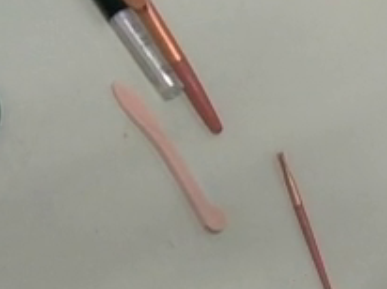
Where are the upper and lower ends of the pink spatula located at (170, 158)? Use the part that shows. (118, 81) and (220, 232)
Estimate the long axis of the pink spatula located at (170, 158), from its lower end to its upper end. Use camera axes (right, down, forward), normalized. x=-0.54, y=-0.84, z=0.10
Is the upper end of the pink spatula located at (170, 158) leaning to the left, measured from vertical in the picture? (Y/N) Y
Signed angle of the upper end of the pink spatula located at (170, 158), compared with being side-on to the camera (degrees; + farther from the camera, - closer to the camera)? 6
